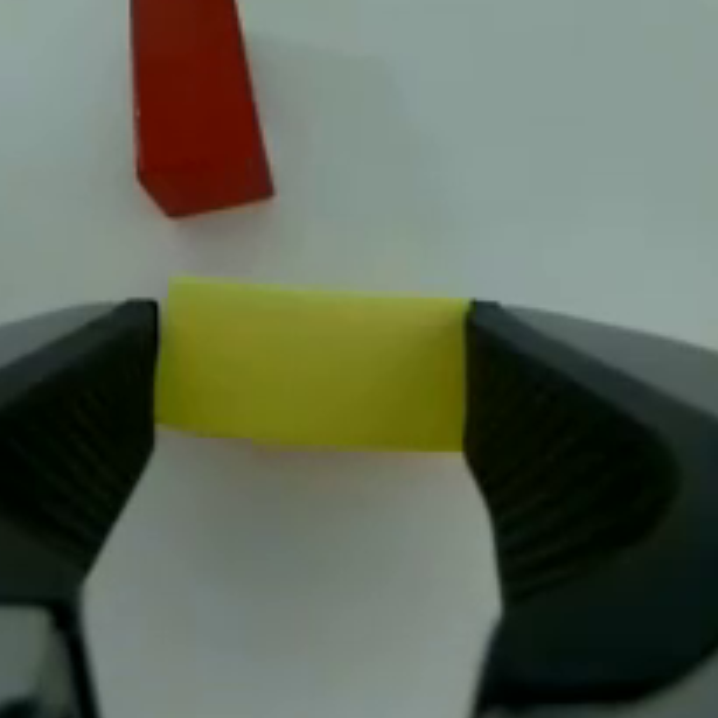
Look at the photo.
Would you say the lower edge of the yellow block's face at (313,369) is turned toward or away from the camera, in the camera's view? Away
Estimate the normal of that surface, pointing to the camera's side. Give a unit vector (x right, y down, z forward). (0.04, 0.17, -0.98)
